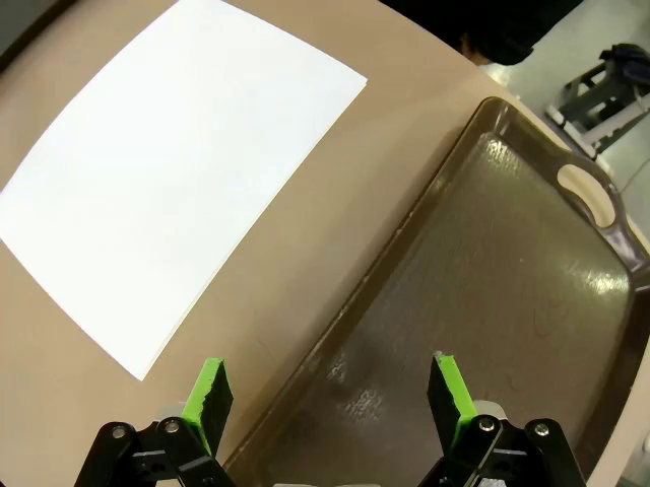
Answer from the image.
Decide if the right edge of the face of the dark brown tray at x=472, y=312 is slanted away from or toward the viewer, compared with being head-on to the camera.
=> away
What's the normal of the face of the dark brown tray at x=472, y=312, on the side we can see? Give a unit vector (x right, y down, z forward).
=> (0.14, -0.21, -0.97)
